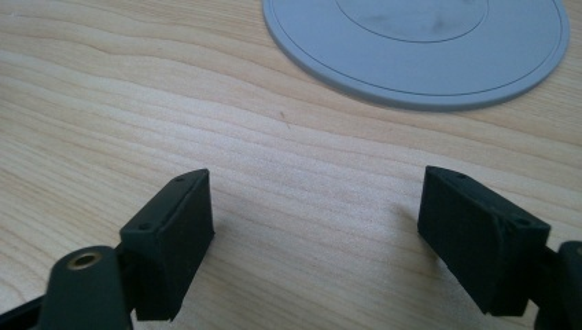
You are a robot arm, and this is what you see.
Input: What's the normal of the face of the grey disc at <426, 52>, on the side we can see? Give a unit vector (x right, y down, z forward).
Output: x=0.00, y=-0.49, z=-0.87
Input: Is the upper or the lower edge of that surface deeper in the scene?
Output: Upper
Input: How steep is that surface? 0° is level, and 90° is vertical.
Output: 1°
